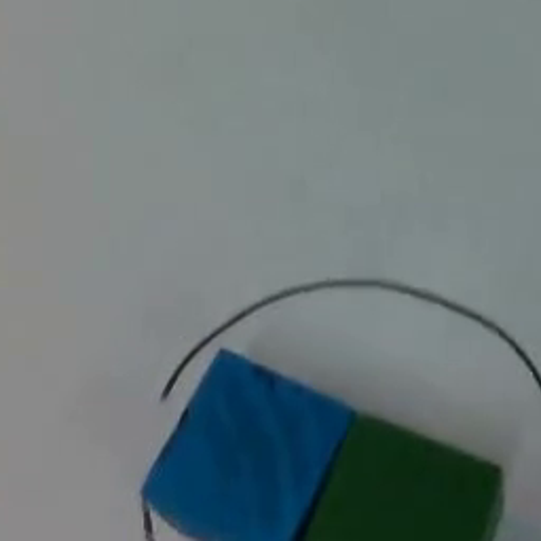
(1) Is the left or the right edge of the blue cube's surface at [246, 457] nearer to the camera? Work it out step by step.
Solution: Normal (right, down, forward): x=-0.22, y=-0.33, z=-0.92
Result: The right edge
